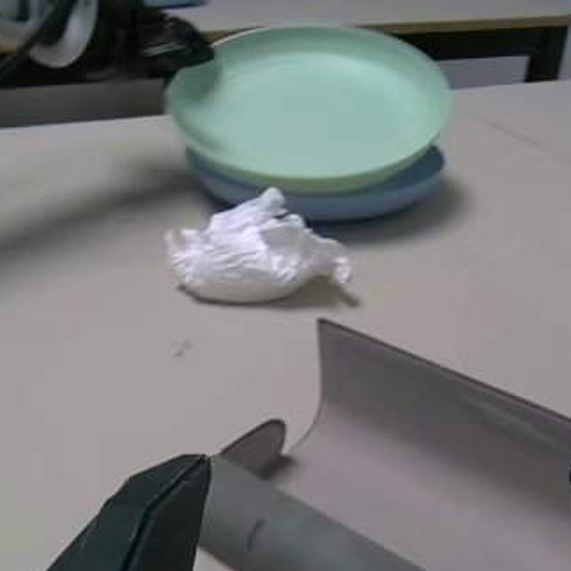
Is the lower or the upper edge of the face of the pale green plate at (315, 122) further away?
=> Upper
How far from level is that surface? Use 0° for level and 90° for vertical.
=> 24°
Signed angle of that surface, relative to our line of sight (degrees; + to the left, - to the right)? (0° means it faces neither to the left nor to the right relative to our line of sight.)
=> -3
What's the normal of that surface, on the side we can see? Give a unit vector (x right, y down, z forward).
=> x=0.00, y=-0.63, z=-0.78
